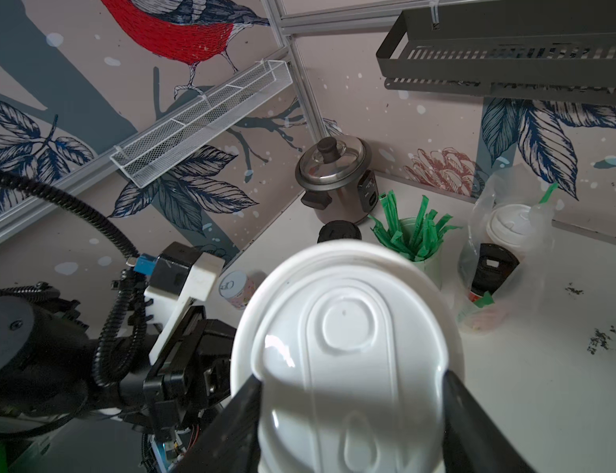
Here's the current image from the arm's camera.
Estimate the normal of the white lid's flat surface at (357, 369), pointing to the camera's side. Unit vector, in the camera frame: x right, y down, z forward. [-0.13, -0.14, -0.98]
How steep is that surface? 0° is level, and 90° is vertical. 36 degrees
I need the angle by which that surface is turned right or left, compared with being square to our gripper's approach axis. 2 degrees right
